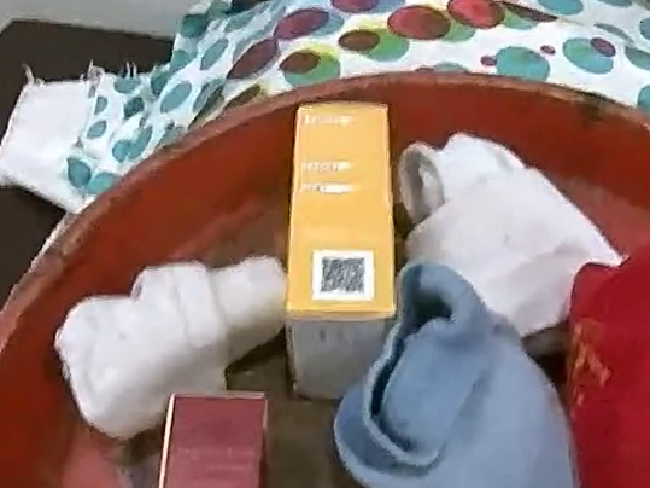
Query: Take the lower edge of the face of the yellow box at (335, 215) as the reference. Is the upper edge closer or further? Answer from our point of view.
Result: further
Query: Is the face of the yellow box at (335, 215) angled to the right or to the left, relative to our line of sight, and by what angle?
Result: 0°
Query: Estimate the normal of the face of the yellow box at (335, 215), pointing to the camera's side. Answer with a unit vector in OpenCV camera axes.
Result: x=-0.02, y=-0.62, z=-0.79
